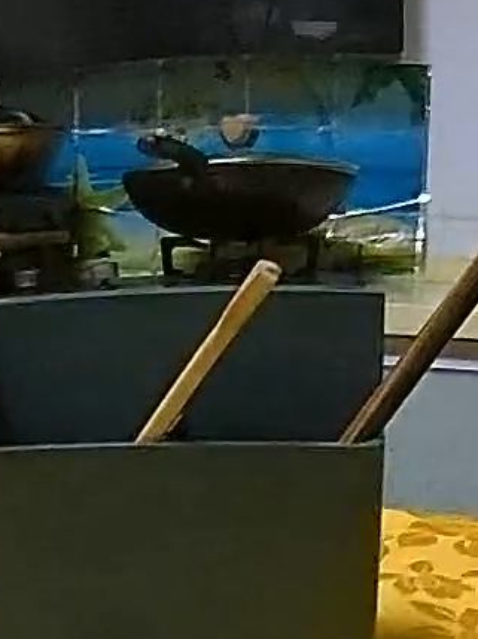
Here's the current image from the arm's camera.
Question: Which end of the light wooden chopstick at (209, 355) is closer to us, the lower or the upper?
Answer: the upper end

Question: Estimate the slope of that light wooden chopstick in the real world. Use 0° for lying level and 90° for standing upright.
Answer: 52°

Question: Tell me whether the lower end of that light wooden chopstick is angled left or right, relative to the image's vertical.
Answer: left

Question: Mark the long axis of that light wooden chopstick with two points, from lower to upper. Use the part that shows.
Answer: (145, 449) and (274, 263)

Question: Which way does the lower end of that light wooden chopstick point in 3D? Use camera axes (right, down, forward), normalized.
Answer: [-0.52, 0.77, 0.37]

